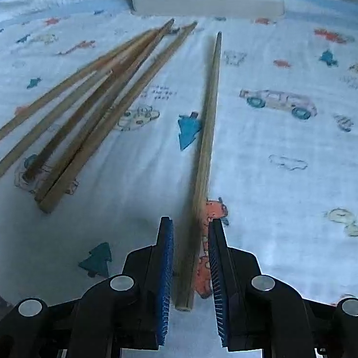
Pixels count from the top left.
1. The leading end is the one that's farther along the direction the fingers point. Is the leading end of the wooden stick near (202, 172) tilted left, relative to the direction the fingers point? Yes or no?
no
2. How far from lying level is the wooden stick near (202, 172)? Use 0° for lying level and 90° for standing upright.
1 degree
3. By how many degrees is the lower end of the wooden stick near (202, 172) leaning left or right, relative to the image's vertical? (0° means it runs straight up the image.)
7 degrees left
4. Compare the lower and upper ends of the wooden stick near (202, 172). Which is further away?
upper
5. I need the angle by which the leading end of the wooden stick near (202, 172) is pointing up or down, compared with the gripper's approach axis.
34 degrees up
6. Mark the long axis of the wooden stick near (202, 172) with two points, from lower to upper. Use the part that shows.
(183, 310) and (219, 32)
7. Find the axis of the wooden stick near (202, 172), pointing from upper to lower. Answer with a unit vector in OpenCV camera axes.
[-0.15, 0.80, -0.58]
